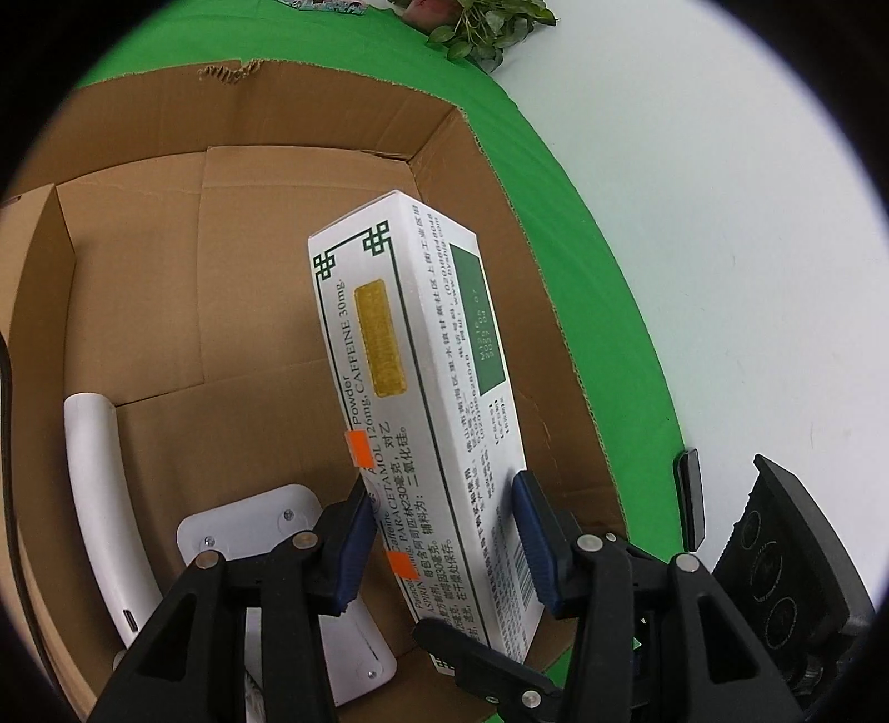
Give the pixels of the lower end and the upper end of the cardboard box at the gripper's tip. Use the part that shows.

[487, 670] and [386, 192]

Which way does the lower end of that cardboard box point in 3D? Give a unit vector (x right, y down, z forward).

[0.19, 0.98, 0.05]

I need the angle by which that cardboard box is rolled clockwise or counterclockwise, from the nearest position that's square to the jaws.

11 deg counterclockwise.

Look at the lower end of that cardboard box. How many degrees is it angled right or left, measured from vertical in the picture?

12 deg right.

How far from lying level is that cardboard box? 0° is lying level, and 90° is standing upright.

15 deg.

